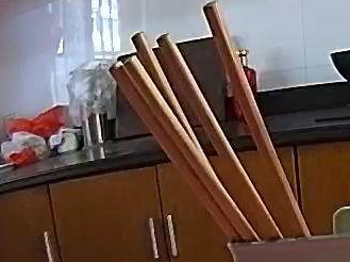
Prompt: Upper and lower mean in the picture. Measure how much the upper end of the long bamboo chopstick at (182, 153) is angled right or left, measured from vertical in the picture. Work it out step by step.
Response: Ends: upper (119, 61); lower (249, 245)
Result: 35 degrees left

